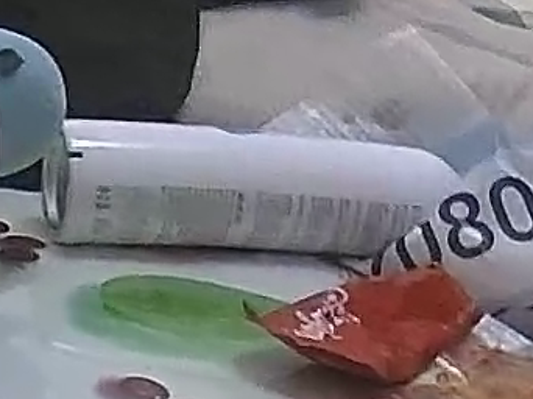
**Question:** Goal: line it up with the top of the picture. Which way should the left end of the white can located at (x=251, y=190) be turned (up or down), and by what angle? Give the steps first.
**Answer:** Ends: left (x=43, y=183); right (x=456, y=210)
Result: turn it down by 4 deg

